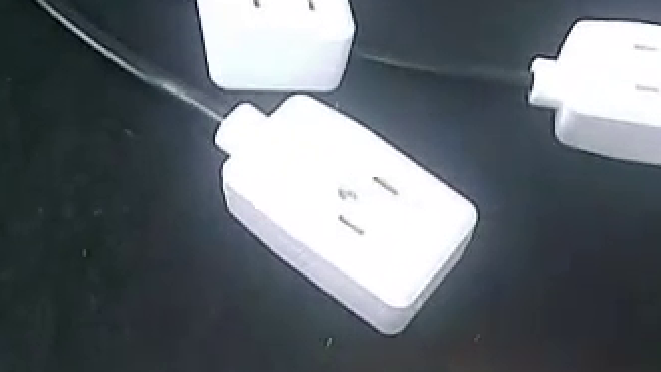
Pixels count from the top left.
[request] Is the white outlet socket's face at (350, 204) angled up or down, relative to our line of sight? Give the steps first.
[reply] Normal (right, down, forward): (0.03, -0.49, -0.87)
Result: up
